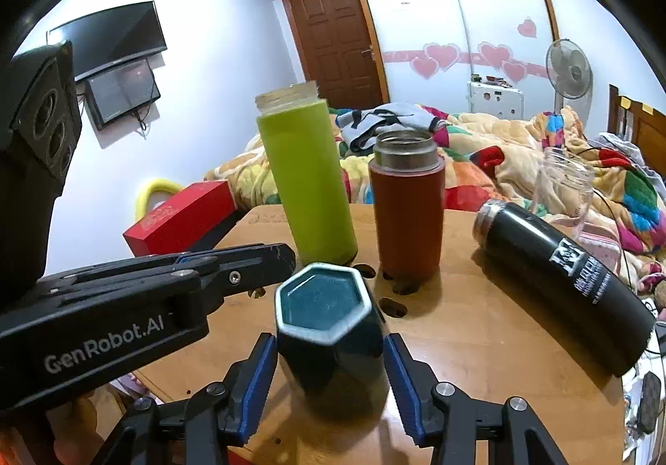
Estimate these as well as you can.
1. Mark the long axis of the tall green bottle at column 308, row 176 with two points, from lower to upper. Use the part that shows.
column 332, row 267 and column 283, row 88
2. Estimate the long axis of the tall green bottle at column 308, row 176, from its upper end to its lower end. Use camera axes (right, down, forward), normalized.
x=0.20, y=0.83, z=0.53
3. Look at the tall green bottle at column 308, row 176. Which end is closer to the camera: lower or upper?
Upper.
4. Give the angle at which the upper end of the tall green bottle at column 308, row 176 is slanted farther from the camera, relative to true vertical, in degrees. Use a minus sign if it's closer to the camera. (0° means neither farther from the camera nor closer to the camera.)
1
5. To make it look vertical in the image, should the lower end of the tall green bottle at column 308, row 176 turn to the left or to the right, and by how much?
Turn it 15° left.
